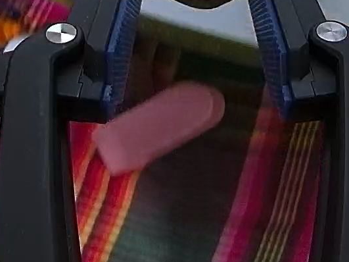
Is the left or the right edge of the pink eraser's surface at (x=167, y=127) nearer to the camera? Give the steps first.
Normal (right, down, forward): [-0.21, 0.05, -0.98]
Result: The right edge
